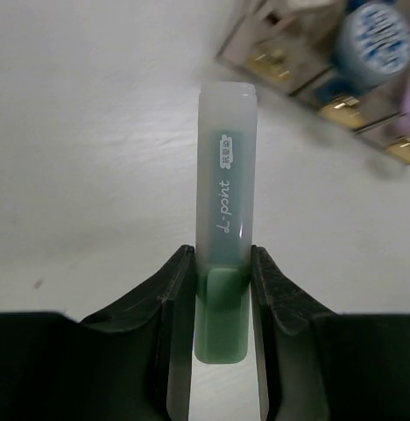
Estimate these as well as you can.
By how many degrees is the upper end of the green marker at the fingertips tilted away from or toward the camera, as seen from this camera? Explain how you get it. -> Ends: upper (227,82); lower (221,363)
Axis, lower to upper (right, down, forward): (0.01, -0.99, -0.11)
Result: Toward by 9 degrees.
